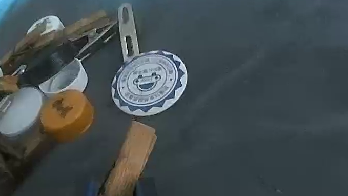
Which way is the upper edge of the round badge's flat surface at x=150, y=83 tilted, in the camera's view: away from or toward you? Away
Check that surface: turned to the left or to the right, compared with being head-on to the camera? Left
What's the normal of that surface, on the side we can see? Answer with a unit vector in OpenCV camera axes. x=-0.23, y=-0.57, z=-0.79
